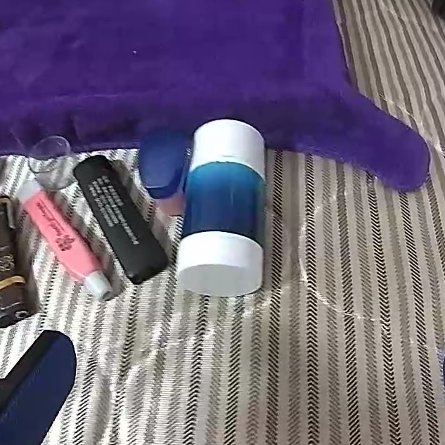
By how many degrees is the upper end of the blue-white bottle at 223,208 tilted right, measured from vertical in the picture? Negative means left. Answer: 3
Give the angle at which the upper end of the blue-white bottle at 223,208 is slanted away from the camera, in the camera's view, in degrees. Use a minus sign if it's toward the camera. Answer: 31
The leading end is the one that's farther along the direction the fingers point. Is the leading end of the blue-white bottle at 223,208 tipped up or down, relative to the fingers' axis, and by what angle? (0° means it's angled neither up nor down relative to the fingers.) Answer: 46° up
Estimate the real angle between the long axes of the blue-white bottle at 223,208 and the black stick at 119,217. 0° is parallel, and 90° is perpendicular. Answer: 36°
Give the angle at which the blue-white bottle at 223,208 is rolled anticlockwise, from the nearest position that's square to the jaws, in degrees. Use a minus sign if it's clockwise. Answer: -1
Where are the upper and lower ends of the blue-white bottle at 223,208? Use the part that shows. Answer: 229,120 and 218,296
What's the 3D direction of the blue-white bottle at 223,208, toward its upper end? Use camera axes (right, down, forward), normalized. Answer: [0.05, -0.89, 0.46]
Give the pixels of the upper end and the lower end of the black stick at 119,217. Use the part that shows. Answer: 86,158 and 154,275
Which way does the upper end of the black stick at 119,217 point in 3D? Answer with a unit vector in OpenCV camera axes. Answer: [-0.54, -0.70, 0.48]
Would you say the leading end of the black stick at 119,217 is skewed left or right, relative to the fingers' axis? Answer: Left
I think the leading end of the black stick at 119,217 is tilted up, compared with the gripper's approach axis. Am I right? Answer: Yes
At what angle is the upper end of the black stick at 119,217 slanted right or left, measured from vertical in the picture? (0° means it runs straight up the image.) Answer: 30° left
